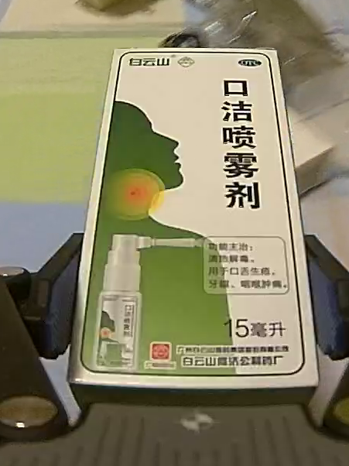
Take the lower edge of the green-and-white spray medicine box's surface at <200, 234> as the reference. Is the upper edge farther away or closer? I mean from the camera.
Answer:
Farther away.
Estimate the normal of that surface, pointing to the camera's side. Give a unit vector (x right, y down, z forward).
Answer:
(-0.01, -0.56, -0.83)
